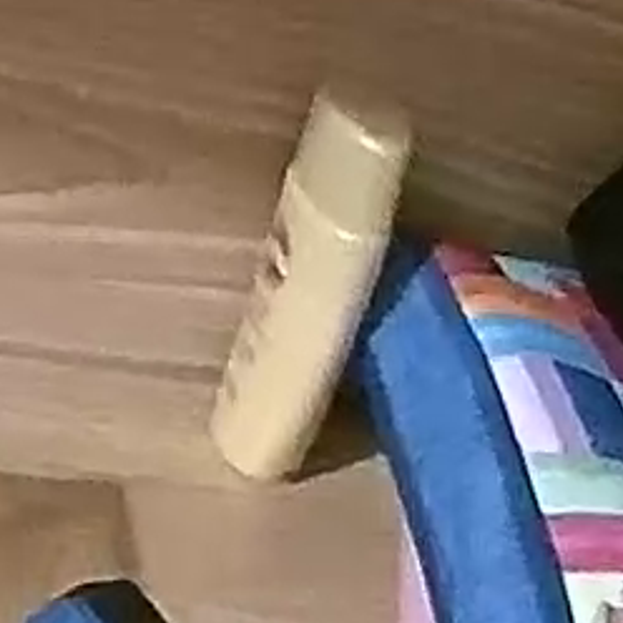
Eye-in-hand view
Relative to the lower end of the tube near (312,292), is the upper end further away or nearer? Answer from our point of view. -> Nearer
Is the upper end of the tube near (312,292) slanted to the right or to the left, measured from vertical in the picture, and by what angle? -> To the right by 18 degrees
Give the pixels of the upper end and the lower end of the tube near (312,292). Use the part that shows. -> (370,98) and (244,483)
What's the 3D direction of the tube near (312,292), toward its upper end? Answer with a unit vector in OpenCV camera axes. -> [0.29, -0.84, -0.46]
